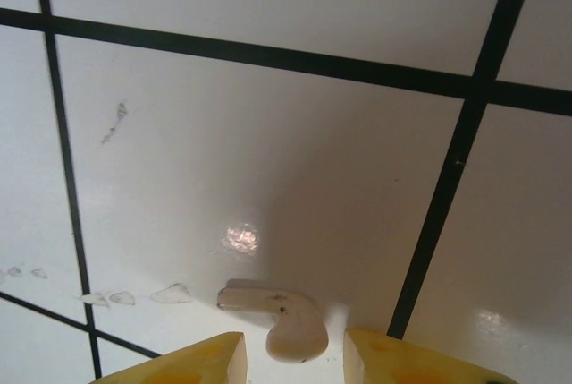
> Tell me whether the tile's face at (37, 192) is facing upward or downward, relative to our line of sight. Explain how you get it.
Normal (right, down, forward): [-0.31, 0.31, -0.90]
Result: down
